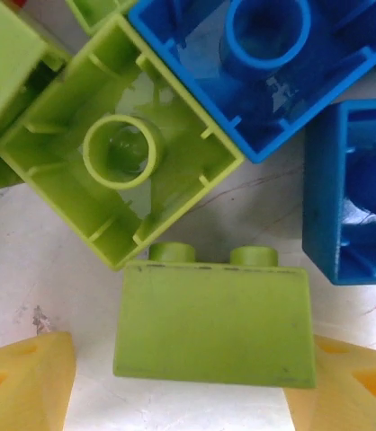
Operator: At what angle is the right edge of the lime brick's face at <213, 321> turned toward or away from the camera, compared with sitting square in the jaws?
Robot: Toward the camera by 2°.
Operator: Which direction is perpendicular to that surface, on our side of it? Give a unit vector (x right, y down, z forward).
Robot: [-0.01, -0.35, -0.94]
